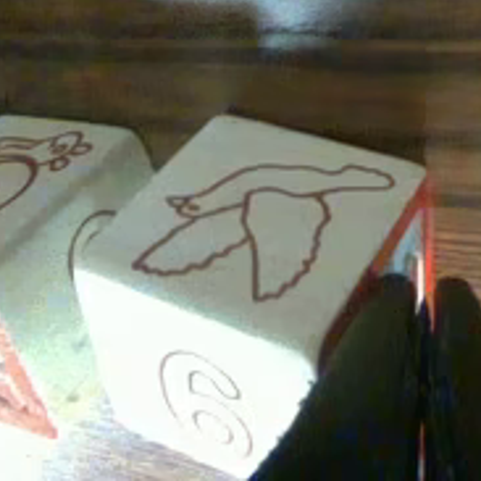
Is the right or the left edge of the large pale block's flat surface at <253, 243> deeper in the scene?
the left edge
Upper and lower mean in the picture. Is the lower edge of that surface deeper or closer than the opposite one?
closer
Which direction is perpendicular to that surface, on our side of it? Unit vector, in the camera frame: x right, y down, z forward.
(-0.17, -0.71, -0.68)
